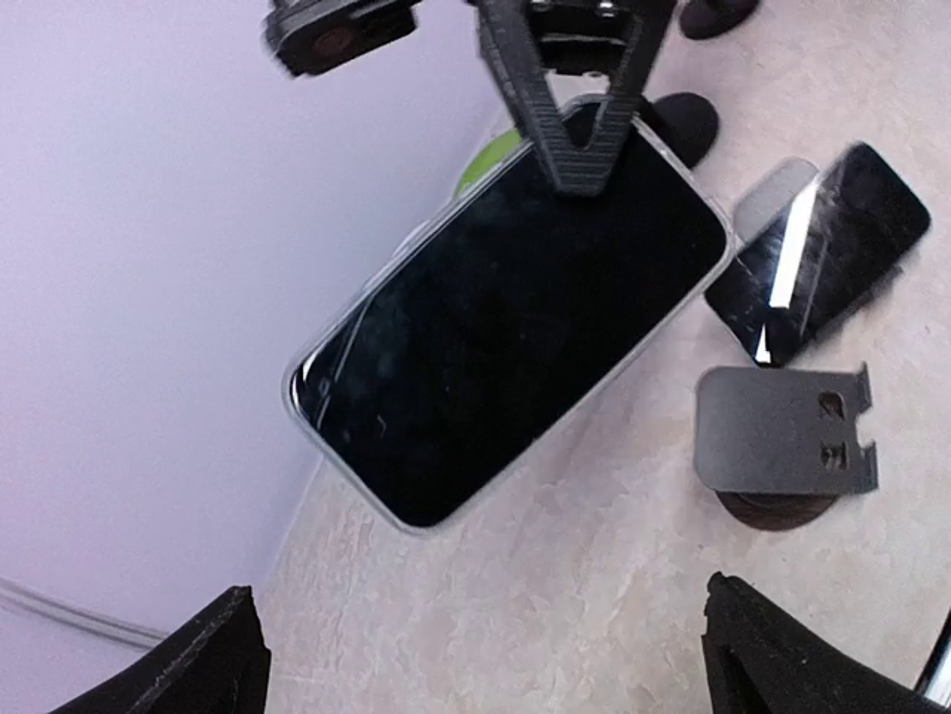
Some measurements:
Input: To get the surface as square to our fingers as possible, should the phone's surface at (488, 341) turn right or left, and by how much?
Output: 0°
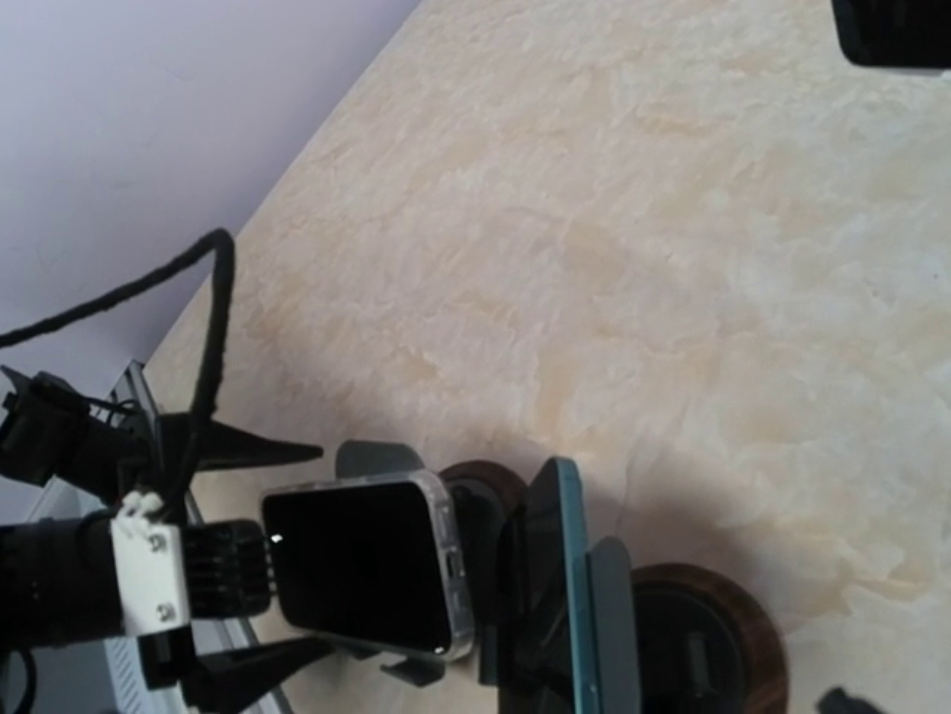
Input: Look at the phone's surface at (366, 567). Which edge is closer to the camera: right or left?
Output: The right edge
